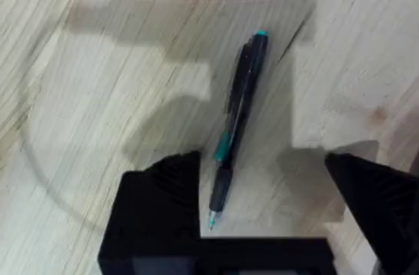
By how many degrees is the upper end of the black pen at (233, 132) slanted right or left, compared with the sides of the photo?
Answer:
13 deg right
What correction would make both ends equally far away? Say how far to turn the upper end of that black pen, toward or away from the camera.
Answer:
turn it 12 deg away from the camera
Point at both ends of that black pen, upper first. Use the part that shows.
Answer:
(256, 30) and (210, 230)
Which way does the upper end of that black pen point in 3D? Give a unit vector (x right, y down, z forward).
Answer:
x=0.20, y=-0.95, z=-0.23
